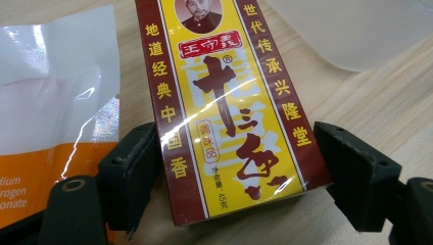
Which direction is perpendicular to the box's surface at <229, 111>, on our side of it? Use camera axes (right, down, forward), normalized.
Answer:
x=-0.02, y=-0.30, z=-0.95
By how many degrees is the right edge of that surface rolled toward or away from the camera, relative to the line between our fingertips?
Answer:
toward the camera by 1°
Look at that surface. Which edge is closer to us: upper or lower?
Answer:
the lower edge
